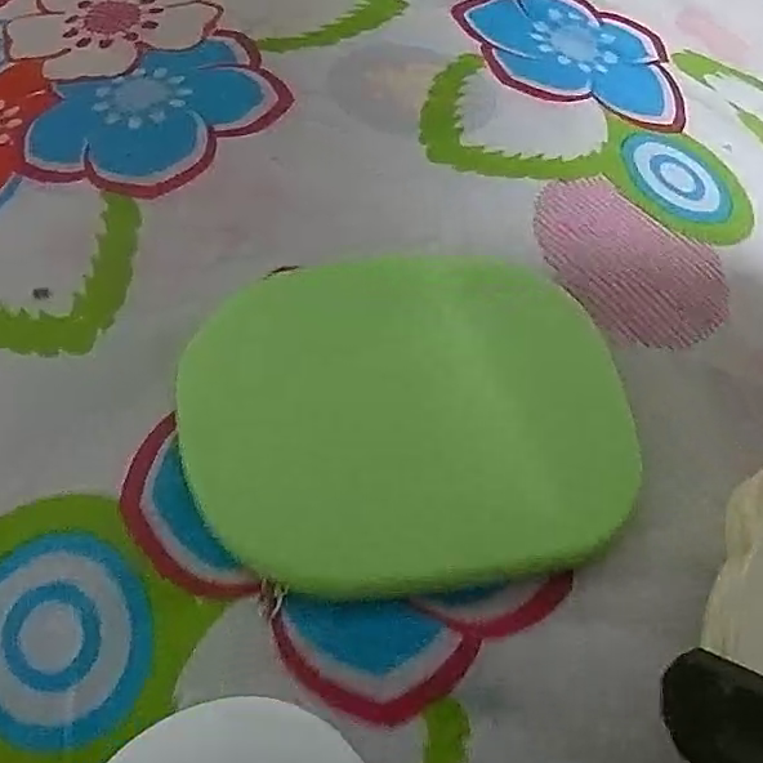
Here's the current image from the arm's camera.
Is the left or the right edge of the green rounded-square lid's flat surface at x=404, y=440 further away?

Right

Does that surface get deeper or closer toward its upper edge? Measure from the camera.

Deeper

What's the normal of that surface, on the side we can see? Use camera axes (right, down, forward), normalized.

[0.14, -0.53, -0.84]

